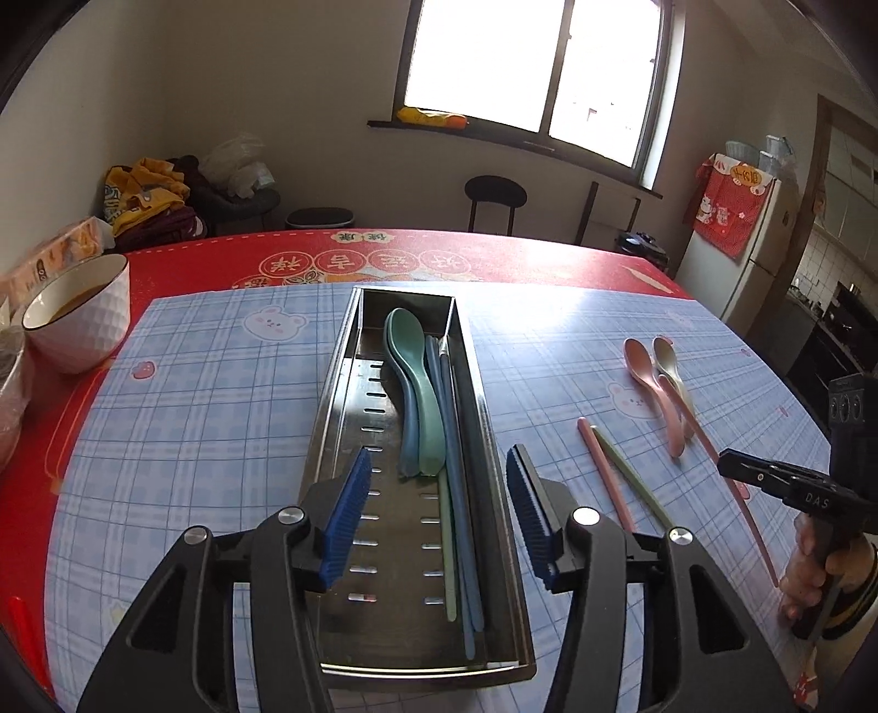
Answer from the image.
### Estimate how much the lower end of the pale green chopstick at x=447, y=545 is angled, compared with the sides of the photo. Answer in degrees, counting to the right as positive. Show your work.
Ends: lower x=453, y=621; upper x=442, y=468
Result: 4

